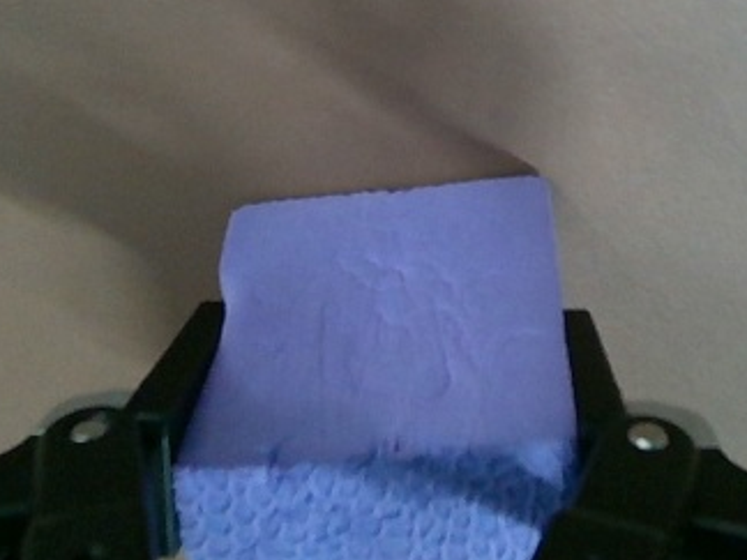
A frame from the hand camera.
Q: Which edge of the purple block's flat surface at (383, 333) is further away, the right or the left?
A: left
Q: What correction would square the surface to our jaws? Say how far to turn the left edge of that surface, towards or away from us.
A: turn it 6° towards us
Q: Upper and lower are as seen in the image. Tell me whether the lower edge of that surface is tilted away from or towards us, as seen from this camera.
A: towards
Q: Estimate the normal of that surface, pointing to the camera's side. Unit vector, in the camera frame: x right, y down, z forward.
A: x=-0.18, y=-0.67, z=-0.72
